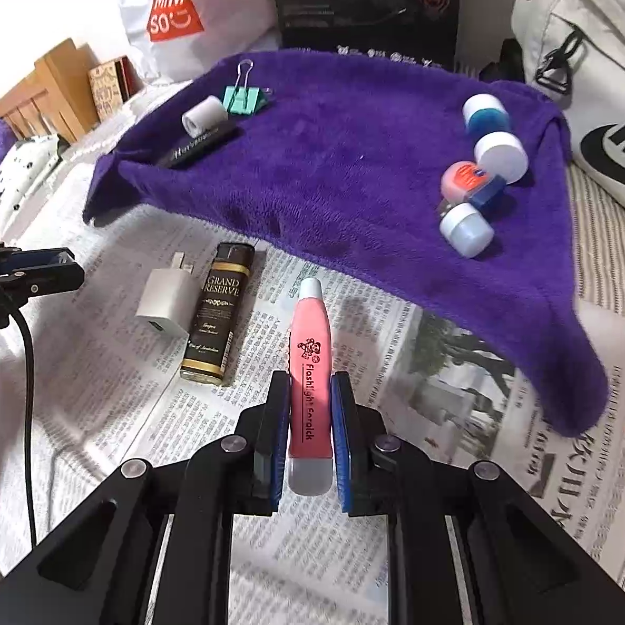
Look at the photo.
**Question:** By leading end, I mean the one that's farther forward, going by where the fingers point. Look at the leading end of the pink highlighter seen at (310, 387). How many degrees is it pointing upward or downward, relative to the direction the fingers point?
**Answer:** 44 degrees upward

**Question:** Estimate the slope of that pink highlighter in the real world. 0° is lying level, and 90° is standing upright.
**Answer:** 4 degrees

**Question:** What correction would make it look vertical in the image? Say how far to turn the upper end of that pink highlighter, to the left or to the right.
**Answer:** 0 degrees

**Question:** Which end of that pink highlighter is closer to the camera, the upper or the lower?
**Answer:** the lower end

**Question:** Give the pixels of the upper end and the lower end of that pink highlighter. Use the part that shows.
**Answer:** (310, 277) and (310, 495)

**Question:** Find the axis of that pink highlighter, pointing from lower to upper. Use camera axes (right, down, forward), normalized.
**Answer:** (0.00, -0.88, 0.48)

